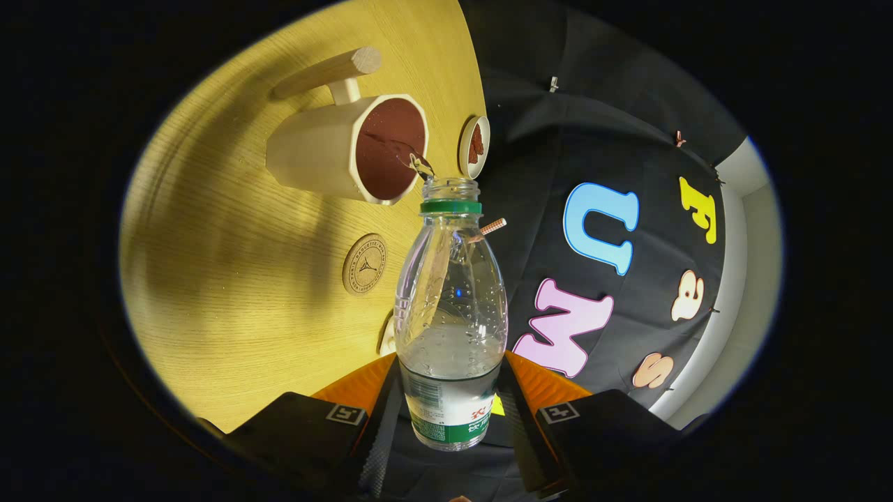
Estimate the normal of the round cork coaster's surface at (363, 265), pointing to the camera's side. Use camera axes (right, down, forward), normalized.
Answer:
[0.93, 0.17, -0.32]
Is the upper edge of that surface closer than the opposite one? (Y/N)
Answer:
Y
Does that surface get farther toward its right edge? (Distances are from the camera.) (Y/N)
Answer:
Y
